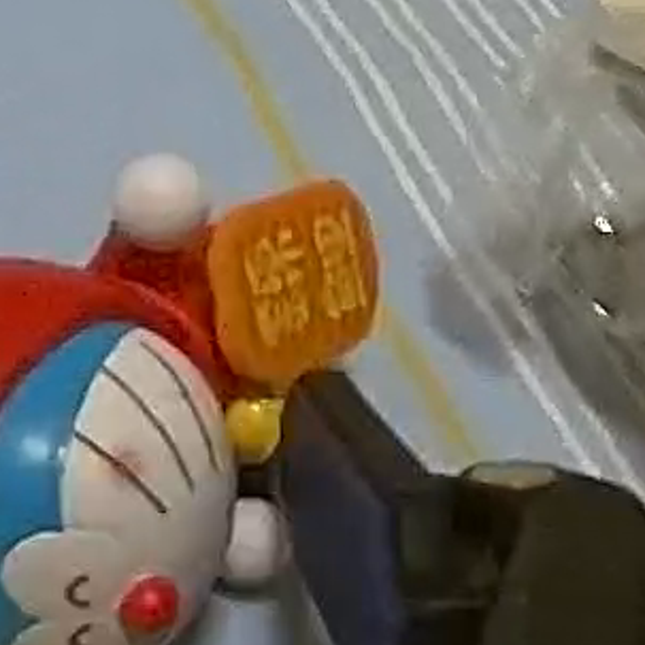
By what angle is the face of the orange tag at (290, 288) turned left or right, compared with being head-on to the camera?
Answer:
37° right
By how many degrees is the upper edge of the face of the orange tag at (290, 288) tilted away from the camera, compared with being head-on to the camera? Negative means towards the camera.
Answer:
7
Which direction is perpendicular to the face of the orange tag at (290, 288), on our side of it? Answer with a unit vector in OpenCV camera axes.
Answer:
(0.62, -0.08, -0.78)
